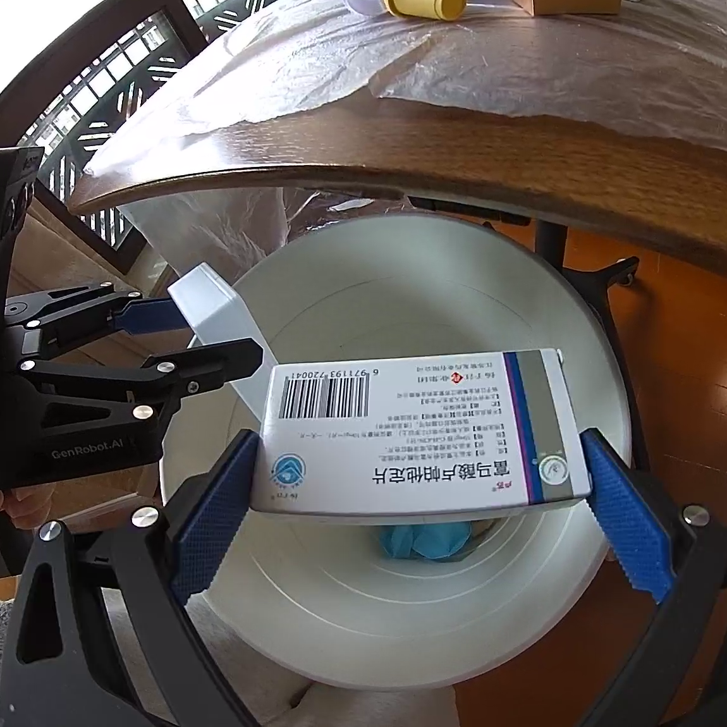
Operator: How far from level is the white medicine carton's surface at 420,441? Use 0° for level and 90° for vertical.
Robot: 15 degrees
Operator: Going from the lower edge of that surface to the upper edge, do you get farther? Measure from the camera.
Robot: Yes
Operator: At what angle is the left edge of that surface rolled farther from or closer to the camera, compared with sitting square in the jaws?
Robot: Farther by 2 degrees
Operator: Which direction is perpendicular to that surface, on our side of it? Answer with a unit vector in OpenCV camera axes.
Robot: (-0.17, -0.52, -0.84)
